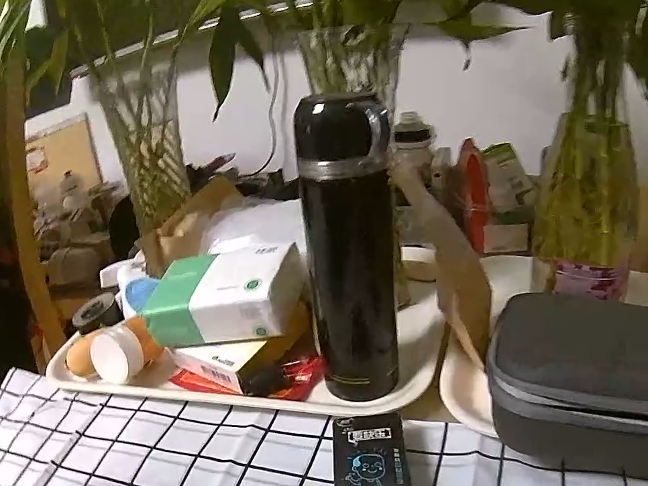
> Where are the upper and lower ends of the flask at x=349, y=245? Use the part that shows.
x=337, y=92 and x=363, y=402
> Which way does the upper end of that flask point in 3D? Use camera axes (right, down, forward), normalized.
[-0.11, -0.91, -0.39]
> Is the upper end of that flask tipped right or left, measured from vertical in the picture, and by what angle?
5 degrees left.
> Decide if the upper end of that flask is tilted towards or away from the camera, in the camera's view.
Towards the camera.
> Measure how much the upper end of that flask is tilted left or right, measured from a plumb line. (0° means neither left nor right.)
1 degree right.
